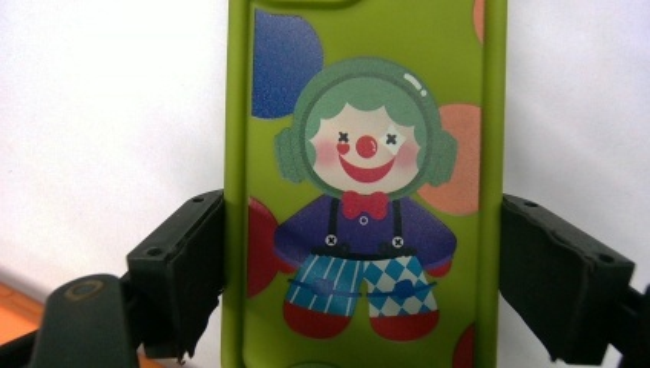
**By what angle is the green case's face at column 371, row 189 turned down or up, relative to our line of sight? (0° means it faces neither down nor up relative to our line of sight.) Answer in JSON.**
{"direction": "down", "degrees": 1}

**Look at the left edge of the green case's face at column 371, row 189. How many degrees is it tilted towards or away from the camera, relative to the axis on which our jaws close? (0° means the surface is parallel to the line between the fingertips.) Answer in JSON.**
{"direction": "away", "degrees": 2}

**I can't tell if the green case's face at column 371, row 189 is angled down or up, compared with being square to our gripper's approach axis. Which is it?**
up

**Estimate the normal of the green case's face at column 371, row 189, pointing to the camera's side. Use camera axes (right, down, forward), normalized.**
(-0.02, 0.00, -1.00)

